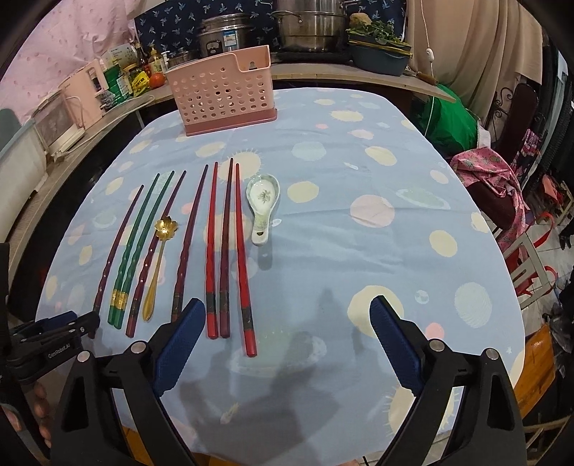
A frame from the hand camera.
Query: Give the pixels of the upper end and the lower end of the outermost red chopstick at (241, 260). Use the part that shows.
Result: (237, 163) and (252, 357)
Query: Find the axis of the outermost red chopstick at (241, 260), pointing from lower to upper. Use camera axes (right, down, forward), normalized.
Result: [-0.17, -0.77, 0.62]
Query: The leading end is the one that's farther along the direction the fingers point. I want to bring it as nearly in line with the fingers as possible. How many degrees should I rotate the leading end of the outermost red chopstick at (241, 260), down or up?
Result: turn it down by 38 degrees
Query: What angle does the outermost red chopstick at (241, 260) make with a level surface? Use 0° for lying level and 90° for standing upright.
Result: 1 degree
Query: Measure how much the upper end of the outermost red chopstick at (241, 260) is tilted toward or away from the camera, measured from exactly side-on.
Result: away from the camera by 41 degrees
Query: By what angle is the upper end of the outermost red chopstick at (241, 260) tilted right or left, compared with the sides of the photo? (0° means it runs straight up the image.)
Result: left by 4 degrees
